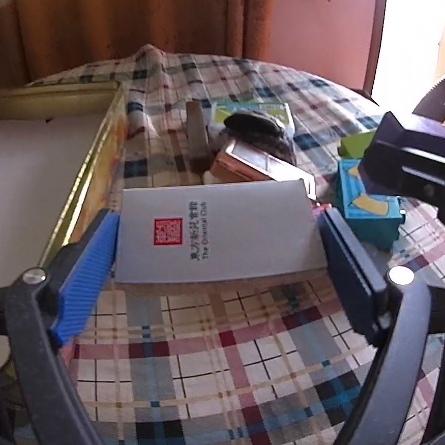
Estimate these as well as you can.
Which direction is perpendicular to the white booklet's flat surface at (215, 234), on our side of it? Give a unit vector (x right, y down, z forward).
[-0.02, -0.40, -0.92]
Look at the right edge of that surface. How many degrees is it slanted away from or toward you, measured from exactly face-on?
toward by 2 degrees
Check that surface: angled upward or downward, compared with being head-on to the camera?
up
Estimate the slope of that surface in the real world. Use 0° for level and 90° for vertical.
20 degrees
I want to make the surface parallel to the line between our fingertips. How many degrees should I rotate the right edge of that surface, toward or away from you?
turn it away from me by 3 degrees
